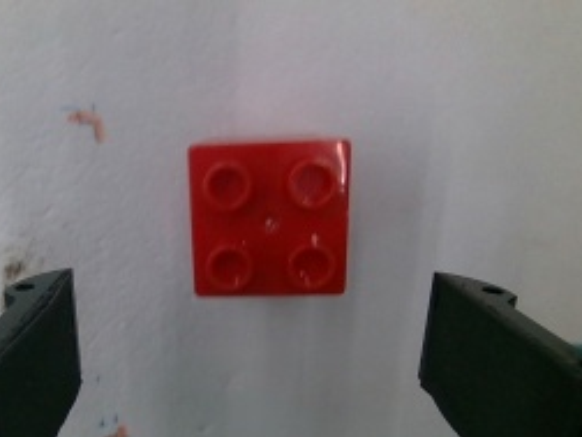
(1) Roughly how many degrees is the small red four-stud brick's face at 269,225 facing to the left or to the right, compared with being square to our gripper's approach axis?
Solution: 4 deg to the left
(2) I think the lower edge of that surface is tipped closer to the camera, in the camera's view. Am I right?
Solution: no
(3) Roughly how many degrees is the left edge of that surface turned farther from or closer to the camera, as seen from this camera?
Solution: 3 deg closer to the camera
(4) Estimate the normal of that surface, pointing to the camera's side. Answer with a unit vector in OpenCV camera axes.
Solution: (0.10, 0.18, -0.98)
